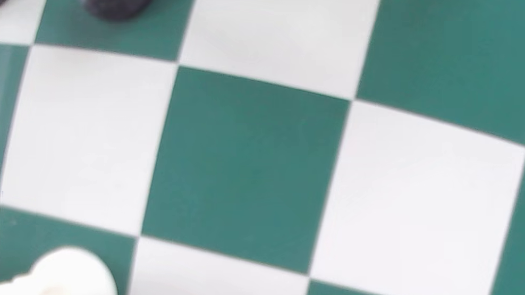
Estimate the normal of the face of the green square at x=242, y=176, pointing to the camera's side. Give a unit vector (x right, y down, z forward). (-0.13, 0.00, -0.99)
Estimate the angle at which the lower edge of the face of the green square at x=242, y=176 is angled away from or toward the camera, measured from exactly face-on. Away by 3°
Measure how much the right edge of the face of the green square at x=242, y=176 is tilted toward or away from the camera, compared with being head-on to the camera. Toward by 9°
